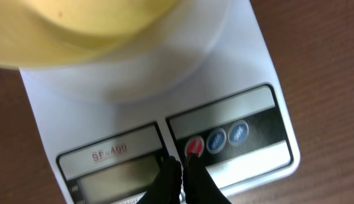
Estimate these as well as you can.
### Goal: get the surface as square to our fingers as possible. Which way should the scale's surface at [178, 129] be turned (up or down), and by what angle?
Turn it 23° down.

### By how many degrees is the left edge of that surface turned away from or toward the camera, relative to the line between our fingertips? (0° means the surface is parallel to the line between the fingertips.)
0°.

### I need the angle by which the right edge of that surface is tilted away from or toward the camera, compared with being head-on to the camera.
1° toward.

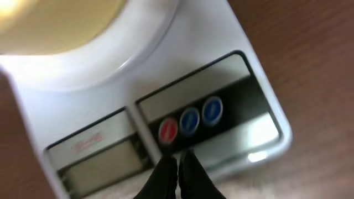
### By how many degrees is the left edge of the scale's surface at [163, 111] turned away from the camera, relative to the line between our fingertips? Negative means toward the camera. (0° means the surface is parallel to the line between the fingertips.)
9

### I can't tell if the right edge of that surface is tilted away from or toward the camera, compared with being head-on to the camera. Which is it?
Toward.

